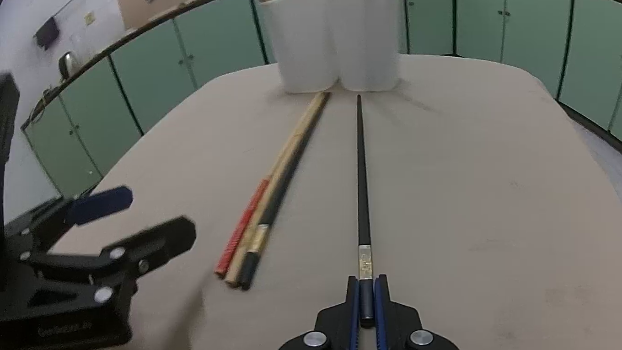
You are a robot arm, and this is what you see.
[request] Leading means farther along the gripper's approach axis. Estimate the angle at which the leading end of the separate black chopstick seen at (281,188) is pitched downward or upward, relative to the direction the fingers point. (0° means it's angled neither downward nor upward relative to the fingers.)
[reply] Upward by 31°.
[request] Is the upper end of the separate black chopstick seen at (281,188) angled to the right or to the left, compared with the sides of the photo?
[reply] To the right.
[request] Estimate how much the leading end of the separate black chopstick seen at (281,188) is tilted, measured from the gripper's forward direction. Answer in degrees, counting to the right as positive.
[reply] 6
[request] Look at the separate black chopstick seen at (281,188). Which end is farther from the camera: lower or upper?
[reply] The upper end.
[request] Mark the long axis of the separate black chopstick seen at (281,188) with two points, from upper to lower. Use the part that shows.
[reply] (329,92) and (240,288)
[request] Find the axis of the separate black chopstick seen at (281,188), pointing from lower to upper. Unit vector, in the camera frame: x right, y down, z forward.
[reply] [0.23, -0.62, 0.75]
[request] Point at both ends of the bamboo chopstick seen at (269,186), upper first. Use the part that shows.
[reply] (320,92) and (228,284)
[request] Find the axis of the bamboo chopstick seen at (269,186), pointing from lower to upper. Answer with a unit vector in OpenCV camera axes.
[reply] [0.22, -0.63, 0.75]
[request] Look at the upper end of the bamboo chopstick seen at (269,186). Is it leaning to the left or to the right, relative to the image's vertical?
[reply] To the right.
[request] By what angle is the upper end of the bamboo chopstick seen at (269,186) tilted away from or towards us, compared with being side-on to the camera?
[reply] Away from us by 51°.
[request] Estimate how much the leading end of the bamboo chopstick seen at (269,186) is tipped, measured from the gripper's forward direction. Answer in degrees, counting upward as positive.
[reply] 32
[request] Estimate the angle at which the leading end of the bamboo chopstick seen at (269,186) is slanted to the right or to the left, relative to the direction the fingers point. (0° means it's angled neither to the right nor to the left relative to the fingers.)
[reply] To the right by 6°.
